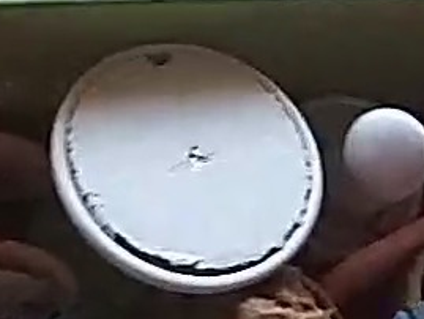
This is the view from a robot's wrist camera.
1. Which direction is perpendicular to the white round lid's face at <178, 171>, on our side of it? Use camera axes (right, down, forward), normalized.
[0.29, -0.47, -0.83]
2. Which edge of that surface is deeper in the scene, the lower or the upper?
the upper edge
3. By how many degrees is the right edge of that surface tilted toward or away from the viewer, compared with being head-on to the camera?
17° away from the viewer
